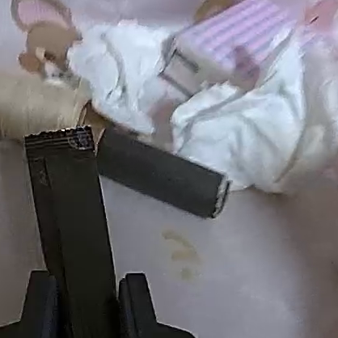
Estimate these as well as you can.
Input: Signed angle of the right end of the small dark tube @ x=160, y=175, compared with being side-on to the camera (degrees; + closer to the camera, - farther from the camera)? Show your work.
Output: Ends: right x=224, y=203; left x=96, y=146
Axis, left to right (right, down, forward): (0.91, 0.40, -0.03)
Result: 2
